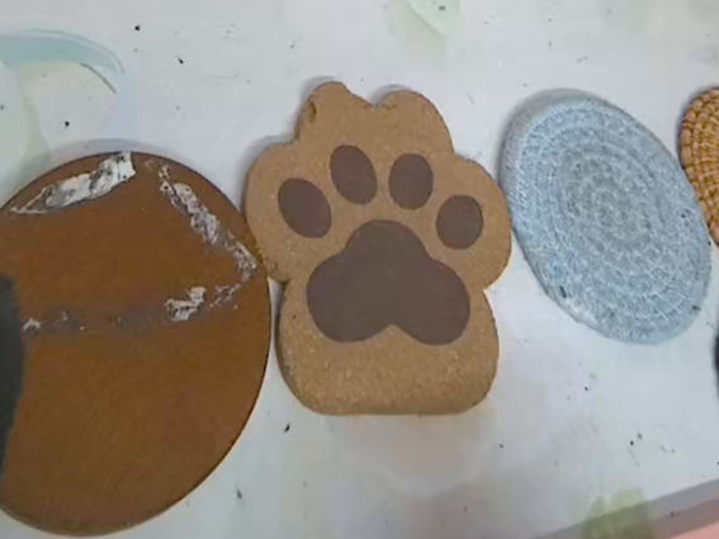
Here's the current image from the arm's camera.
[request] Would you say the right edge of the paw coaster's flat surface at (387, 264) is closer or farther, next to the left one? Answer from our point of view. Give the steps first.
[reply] Normal (right, down, forward): (0.33, -0.31, -0.89)
Result: farther
